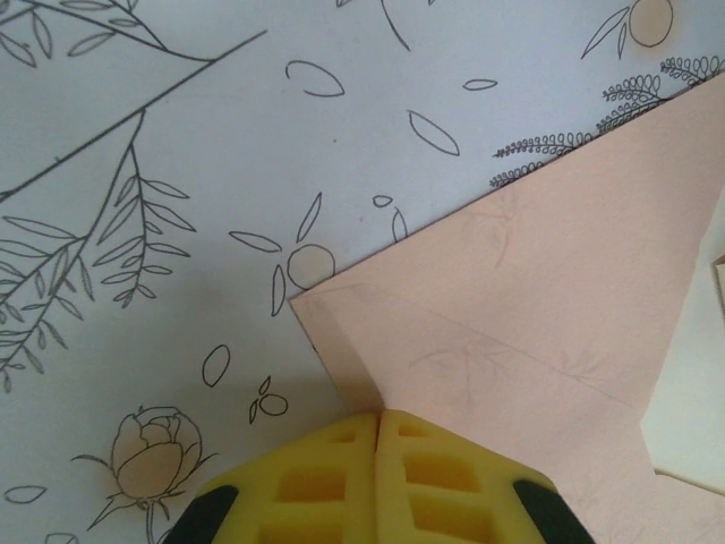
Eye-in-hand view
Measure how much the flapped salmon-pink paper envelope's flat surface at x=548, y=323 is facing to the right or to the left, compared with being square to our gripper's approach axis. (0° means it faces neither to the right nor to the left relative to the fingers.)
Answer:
right by 16°
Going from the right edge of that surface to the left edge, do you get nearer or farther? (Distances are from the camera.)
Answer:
nearer
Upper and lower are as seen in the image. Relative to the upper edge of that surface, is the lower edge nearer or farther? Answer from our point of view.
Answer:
farther
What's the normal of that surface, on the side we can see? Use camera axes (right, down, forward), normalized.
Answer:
[0.25, 0.18, -0.95]
